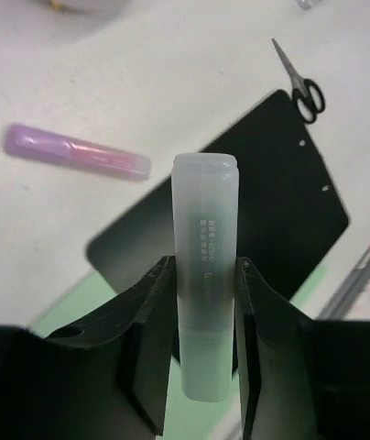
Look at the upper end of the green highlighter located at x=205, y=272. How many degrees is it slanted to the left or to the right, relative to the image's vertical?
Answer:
0°
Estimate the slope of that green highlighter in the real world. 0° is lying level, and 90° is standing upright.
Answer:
21°
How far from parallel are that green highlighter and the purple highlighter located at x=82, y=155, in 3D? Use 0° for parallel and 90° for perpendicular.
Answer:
70°
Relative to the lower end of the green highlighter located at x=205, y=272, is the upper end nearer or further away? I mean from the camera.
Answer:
nearer
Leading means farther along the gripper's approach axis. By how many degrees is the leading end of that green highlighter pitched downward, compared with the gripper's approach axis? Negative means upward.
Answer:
-63
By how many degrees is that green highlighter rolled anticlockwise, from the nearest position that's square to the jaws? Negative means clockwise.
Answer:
-2
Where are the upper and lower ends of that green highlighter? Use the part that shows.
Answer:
x=205, y=153 and x=204, y=402
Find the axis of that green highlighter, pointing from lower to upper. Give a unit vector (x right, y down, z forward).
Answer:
x=-0.02, y=-0.92, z=-0.39
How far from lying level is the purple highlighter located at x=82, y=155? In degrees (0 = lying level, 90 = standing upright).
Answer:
2°
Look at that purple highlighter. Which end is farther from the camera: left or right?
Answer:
right
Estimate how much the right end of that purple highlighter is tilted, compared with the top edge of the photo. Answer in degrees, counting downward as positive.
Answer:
13
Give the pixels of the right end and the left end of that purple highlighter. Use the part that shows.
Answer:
x=150, y=171 and x=5, y=137
